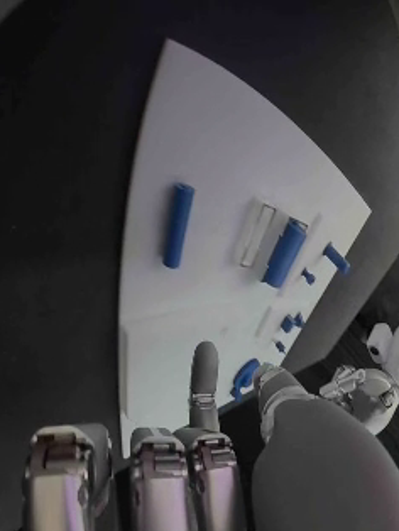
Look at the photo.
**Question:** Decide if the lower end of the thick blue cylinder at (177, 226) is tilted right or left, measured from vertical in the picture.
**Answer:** left

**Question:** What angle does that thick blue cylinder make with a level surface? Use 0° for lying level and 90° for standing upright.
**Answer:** 1°

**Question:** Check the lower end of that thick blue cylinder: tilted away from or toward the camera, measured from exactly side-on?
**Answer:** away

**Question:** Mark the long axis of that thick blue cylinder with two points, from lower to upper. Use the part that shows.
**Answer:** (170, 268) and (185, 184)

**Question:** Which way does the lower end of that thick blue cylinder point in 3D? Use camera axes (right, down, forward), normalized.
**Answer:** (-0.23, 0.87, 0.45)

